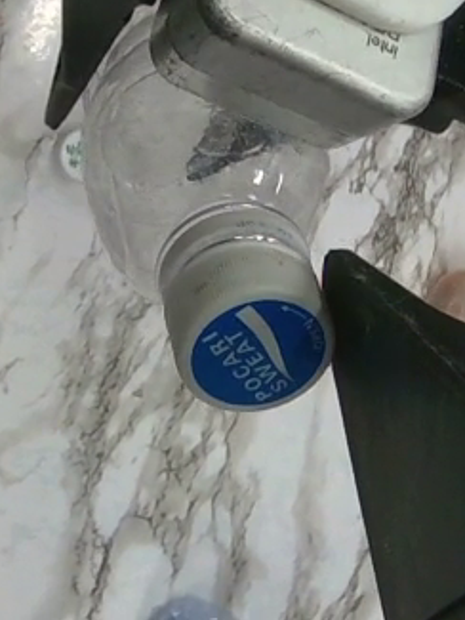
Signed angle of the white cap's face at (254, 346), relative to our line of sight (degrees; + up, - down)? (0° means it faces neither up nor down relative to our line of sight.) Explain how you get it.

Normal (right, down, forward): [0.13, 0.64, -0.76]
Result: -43

